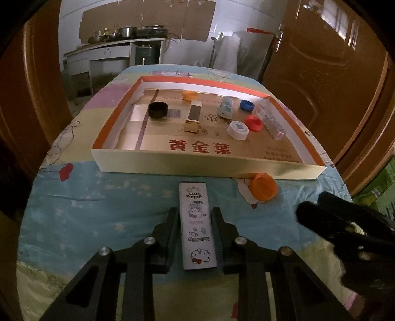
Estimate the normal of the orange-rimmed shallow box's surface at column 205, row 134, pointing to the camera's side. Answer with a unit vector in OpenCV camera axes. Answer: [0.17, -0.66, -0.74]
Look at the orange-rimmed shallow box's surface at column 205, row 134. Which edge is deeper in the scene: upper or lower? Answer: upper
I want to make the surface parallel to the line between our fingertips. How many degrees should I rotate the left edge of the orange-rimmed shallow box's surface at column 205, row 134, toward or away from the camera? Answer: turn it away from the camera by 8 degrees
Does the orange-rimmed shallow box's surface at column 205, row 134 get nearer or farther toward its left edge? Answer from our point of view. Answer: nearer
